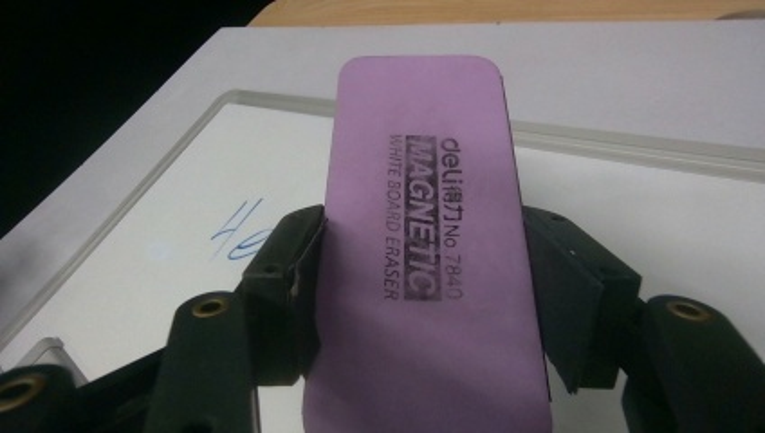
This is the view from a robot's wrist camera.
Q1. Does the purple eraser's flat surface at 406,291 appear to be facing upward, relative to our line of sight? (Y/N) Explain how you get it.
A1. Normal (right, down, forward): x=-0.13, y=-0.37, z=-0.92
Result: Y

